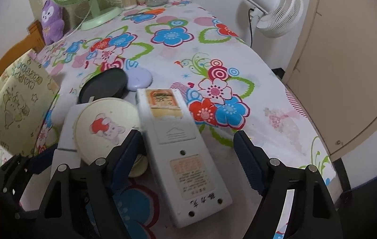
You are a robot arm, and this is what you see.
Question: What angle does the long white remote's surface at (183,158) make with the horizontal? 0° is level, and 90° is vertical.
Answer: 19 degrees.

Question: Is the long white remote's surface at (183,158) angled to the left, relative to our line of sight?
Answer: No.

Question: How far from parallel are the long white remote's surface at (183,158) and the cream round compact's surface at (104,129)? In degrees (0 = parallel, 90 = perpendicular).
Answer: 8 degrees.

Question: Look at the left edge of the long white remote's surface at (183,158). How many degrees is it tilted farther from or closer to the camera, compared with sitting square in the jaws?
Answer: Closer by 15 degrees.

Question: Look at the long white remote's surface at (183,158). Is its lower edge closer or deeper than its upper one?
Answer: Closer.

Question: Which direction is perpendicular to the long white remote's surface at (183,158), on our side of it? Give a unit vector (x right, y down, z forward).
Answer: [0.26, -0.57, -0.78]

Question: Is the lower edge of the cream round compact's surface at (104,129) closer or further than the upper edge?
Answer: Closer.

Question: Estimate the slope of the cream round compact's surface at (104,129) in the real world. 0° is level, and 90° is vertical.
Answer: 18 degrees.

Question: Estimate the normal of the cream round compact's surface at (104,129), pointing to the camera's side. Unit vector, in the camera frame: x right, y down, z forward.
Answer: [0.27, -0.45, -0.85]

